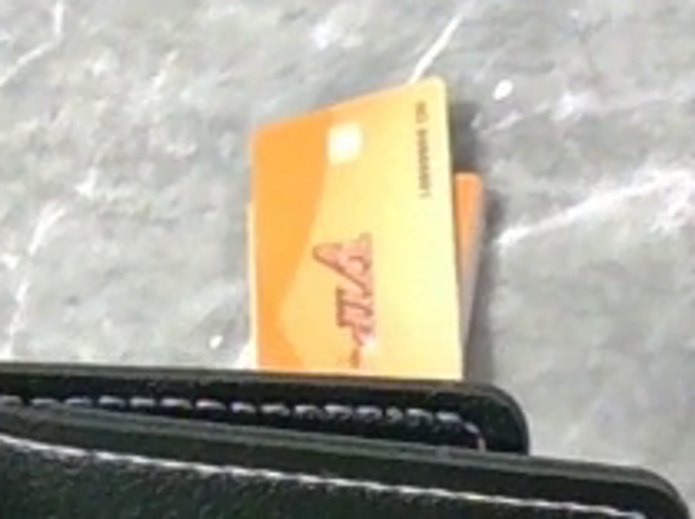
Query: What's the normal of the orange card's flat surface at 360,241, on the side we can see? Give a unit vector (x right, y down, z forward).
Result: [-0.53, -0.36, -0.77]
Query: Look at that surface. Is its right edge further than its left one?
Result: No
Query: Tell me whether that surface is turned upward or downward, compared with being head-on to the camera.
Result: Up
